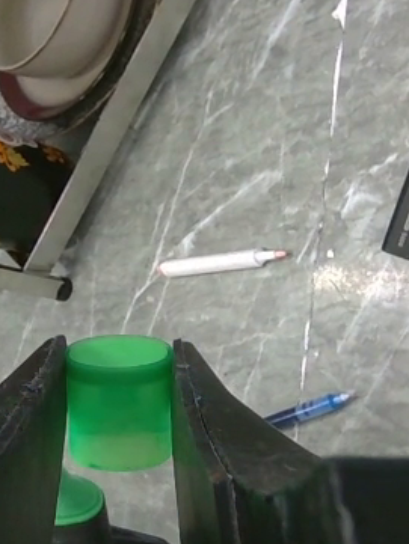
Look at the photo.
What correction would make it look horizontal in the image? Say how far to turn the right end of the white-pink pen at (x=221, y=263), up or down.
turn it down by 7 degrees
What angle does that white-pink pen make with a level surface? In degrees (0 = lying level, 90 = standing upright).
0 degrees
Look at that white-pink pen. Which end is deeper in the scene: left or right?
the left end
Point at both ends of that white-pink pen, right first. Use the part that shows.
(x=287, y=255) and (x=157, y=270)
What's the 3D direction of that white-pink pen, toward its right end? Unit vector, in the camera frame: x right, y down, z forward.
[0.76, -0.08, -0.64]
